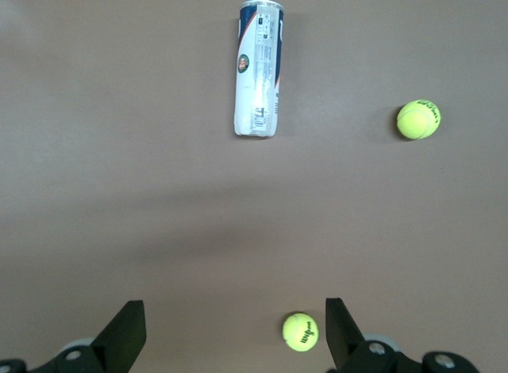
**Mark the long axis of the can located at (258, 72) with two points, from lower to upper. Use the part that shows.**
(254, 136) and (262, 0)

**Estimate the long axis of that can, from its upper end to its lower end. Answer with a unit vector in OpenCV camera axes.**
(-0.06, 0.98, 0.18)

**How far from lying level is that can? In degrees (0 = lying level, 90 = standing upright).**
2°

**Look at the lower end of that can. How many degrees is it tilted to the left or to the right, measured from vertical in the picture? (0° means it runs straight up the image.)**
4° left

